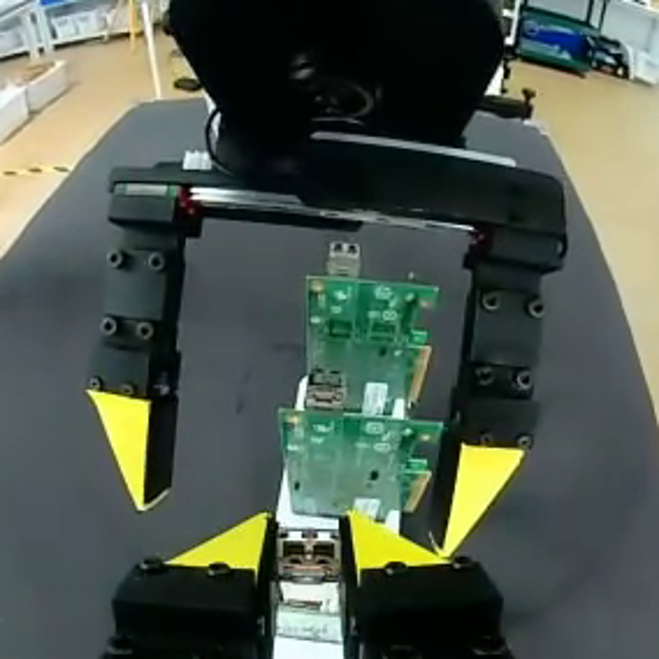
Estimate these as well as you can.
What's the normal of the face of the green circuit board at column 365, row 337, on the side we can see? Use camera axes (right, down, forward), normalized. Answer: x=-0.11, y=0.72, z=-0.68
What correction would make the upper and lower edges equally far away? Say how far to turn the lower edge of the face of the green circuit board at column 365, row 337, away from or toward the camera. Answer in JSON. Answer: {"turn": "toward", "degrees": 47}
